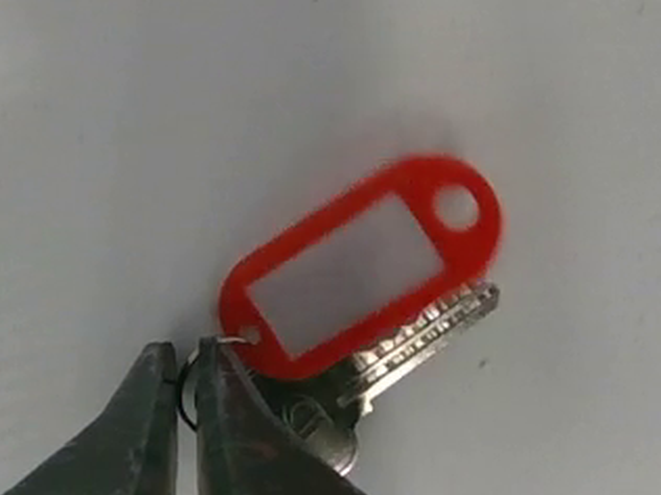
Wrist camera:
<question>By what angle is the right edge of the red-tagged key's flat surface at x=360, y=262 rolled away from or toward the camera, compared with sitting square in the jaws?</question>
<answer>4 deg away.</answer>
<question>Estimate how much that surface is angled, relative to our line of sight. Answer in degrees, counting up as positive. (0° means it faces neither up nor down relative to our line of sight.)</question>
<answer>-16</answer>
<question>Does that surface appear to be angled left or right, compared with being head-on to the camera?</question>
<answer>Right.</answer>
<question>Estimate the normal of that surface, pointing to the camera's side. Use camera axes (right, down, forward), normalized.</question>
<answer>x=0.21, y=0.26, z=-0.94</answer>
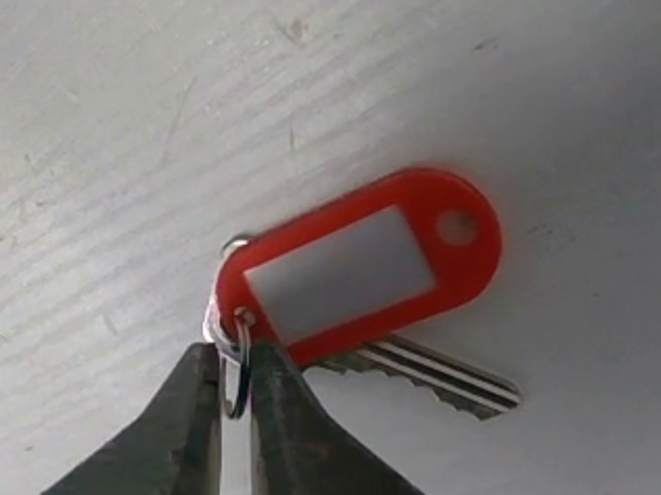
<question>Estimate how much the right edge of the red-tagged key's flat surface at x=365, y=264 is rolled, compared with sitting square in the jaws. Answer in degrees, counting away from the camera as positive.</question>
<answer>-22</answer>
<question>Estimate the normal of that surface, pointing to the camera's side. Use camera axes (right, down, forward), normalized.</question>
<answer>x=-0.30, y=0.34, z=-0.89</answer>
